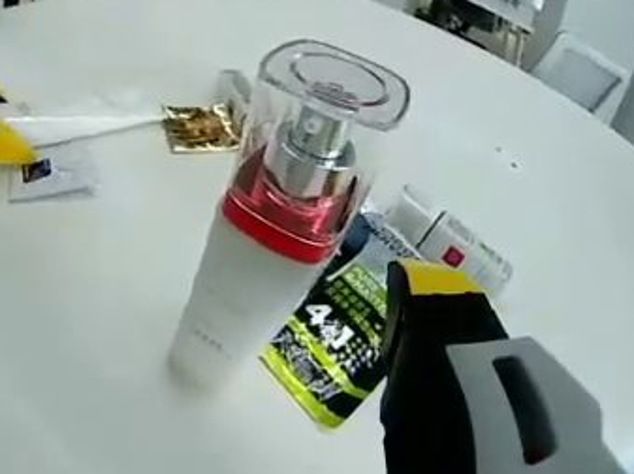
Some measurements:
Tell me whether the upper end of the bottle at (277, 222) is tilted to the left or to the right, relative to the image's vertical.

to the right

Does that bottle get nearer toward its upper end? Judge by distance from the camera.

yes

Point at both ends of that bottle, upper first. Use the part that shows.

(343, 50) and (190, 382)

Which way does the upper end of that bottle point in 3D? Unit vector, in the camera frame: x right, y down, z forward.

x=0.37, y=-0.71, z=-0.60

